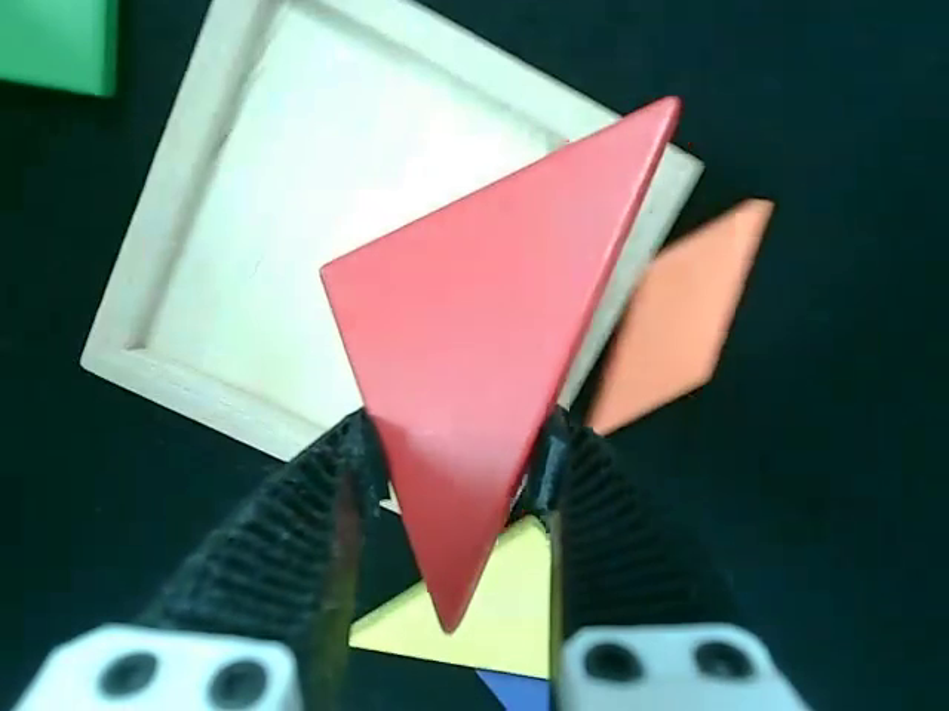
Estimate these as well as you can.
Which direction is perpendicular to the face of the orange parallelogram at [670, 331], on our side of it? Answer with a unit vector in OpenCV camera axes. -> [0.02, 0.27, -0.96]
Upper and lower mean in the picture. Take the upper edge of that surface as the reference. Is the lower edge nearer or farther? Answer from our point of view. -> farther
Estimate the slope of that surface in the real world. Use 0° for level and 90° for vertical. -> 2 deg
